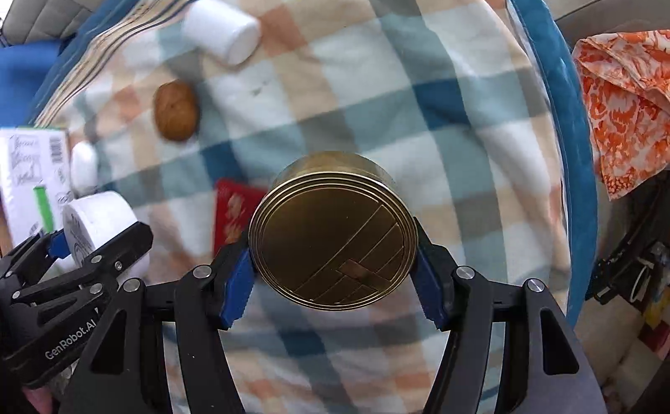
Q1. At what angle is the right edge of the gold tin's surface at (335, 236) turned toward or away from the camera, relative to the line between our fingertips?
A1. Toward by 2°.

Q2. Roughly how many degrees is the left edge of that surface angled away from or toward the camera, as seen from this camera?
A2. Away by 1°.

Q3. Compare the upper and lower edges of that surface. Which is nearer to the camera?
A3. Upper.

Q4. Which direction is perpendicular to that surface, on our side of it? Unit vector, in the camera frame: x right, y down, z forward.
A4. (-0.02, 0.34, -0.94)

